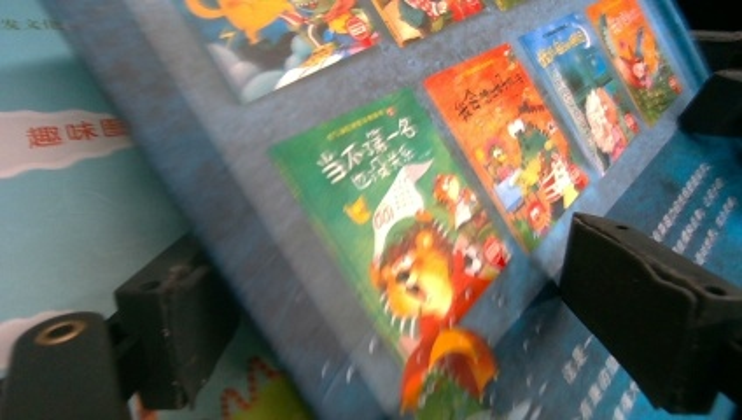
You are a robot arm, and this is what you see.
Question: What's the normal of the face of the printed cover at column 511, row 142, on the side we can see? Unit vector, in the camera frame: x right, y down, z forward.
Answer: [0.46, -0.26, -0.85]

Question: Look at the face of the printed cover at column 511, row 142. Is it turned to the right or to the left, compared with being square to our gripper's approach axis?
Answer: Right.

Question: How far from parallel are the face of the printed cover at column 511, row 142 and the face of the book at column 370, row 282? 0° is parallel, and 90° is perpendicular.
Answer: 10 degrees.

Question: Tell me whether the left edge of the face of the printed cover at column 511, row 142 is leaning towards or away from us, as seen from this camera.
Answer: Towards.

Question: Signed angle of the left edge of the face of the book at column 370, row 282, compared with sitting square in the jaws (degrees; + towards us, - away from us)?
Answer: 20

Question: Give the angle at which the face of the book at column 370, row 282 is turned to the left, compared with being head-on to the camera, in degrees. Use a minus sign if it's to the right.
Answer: -19

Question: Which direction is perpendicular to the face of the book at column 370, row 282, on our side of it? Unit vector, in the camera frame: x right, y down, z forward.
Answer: [0.33, -0.18, -0.92]

